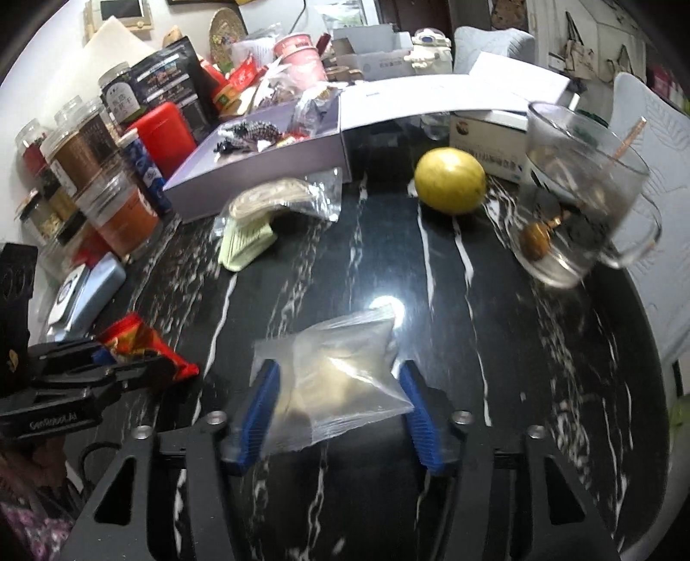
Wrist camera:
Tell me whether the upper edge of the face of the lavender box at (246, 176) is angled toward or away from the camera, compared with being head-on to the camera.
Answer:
Toward
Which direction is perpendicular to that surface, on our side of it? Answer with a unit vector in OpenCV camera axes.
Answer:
(0.01, 0.78, -0.62)
